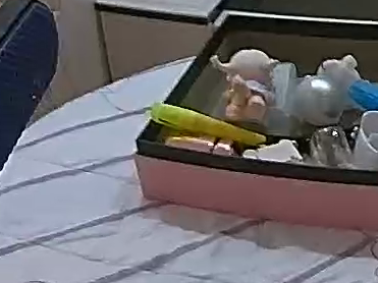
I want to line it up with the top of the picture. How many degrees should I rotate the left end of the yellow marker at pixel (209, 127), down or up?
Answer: Turn it down by 16°
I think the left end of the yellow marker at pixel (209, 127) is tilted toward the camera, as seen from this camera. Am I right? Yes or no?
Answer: Yes
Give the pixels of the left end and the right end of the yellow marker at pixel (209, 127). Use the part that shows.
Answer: (150, 109) and (269, 142)
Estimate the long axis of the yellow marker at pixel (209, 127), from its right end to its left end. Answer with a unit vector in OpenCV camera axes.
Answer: (-0.88, -0.23, -0.41)
